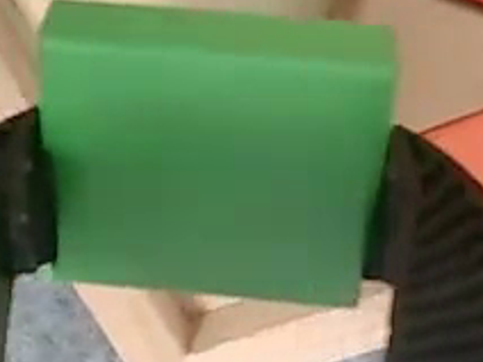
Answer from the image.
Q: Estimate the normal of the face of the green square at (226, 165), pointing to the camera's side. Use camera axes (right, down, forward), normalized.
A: [-0.06, 0.53, -0.85]
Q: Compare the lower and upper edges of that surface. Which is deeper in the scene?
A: The lower edge.
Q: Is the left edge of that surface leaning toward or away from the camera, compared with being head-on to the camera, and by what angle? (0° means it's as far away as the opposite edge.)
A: 5 deg away from the camera.
